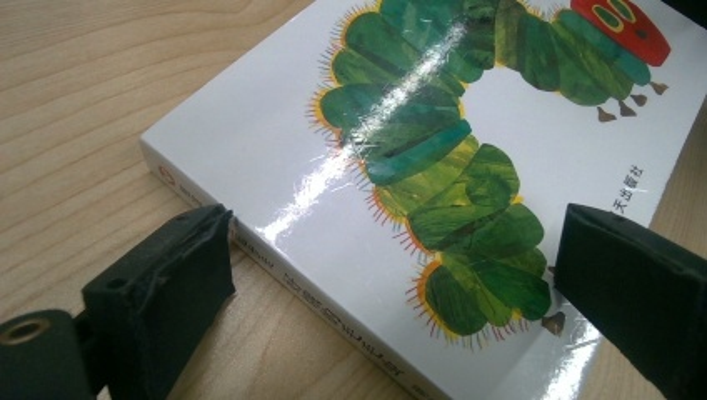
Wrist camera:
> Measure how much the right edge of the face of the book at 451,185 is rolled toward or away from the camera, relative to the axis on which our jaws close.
12° away from the camera
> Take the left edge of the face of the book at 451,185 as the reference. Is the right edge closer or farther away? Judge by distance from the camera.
Farther away
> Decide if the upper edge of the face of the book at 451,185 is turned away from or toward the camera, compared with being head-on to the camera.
Away from the camera
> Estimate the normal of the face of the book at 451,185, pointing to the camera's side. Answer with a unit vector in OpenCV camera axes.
x=0.20, y=-0.39, z=-0.90
